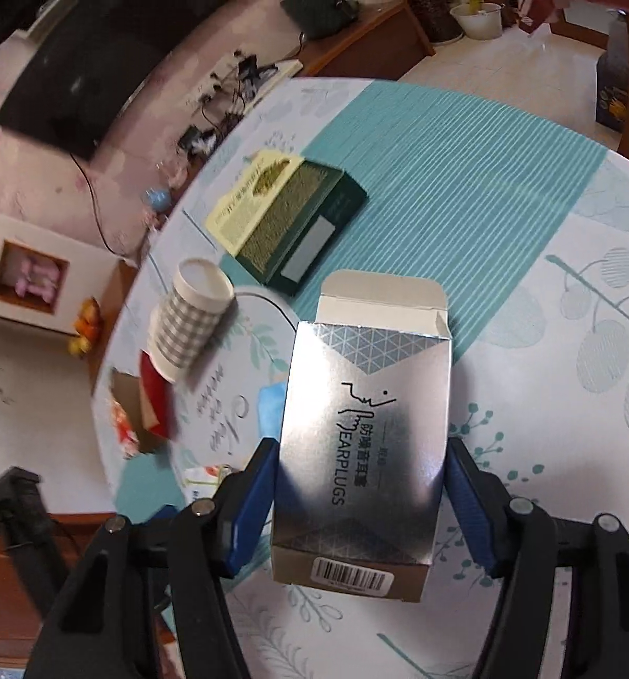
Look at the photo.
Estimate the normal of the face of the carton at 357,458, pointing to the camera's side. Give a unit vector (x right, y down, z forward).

[-0.18, -0.30, -0.94]

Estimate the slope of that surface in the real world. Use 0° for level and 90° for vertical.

26 degrees

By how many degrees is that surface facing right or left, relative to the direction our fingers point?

Left by 3 degrees

